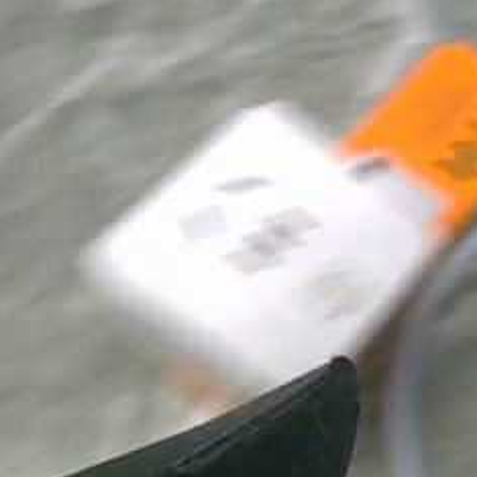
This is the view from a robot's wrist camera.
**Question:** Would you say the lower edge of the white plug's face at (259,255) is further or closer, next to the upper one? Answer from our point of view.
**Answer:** closer

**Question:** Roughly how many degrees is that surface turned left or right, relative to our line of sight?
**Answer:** right by 2°

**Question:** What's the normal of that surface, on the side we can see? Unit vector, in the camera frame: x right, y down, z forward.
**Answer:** [0.01, -0.34, -0.94]

